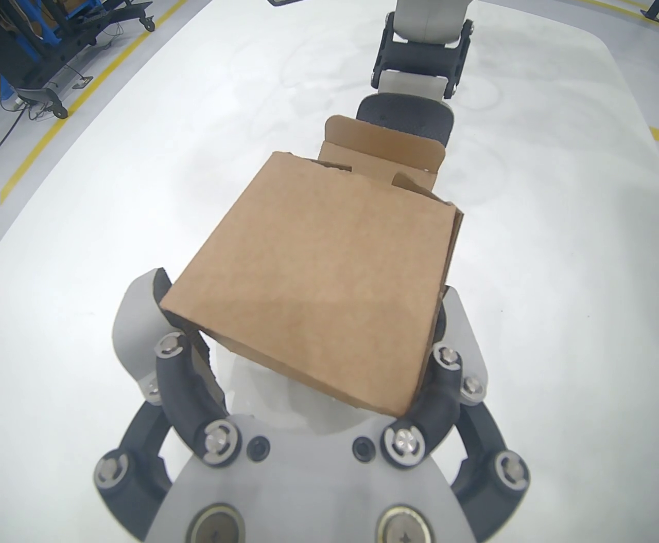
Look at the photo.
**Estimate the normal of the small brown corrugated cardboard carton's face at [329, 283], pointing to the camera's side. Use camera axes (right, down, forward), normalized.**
x=0.00, y=-0.38, z=-0.93

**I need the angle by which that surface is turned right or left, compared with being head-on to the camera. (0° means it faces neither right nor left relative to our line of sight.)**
0°

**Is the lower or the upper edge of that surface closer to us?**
the lower edge

